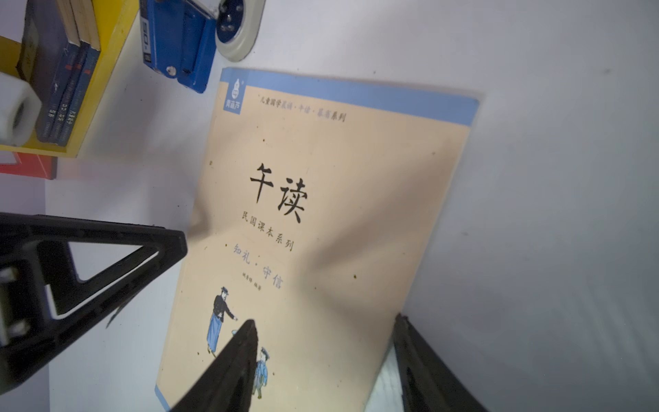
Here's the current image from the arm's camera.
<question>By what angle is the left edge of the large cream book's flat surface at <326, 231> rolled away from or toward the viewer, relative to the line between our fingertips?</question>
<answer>32 deg away from the viewer.</answer>
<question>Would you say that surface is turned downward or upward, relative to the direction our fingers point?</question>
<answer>Upward.</answer>
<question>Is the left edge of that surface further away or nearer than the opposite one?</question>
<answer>Further away.</answer>
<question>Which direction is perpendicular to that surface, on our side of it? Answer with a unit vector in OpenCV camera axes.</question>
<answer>x=-0.51, y=0.02, z=-0.86</answer>
